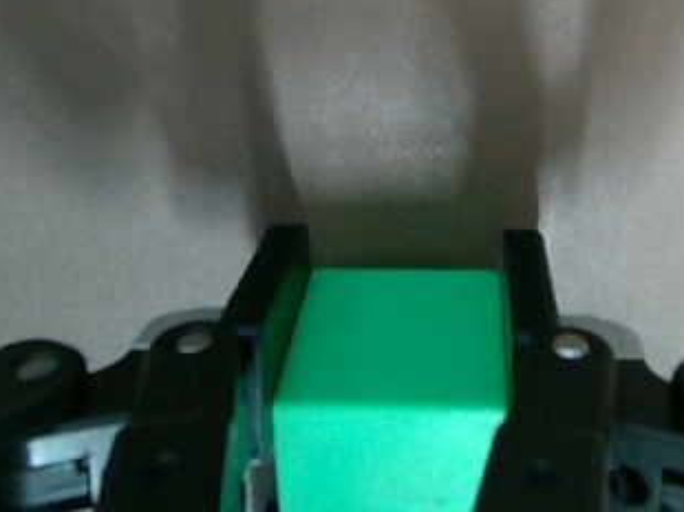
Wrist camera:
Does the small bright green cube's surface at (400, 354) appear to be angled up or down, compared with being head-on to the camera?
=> Up
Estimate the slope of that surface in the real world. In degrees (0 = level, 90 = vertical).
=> 89 degrees
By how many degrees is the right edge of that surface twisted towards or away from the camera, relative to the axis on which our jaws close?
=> 3 degrees away
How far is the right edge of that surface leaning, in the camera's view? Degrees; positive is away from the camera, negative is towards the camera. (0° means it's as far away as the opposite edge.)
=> 0
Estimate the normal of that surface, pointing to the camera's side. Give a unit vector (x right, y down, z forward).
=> (-0.02, -0.82, -0.57)
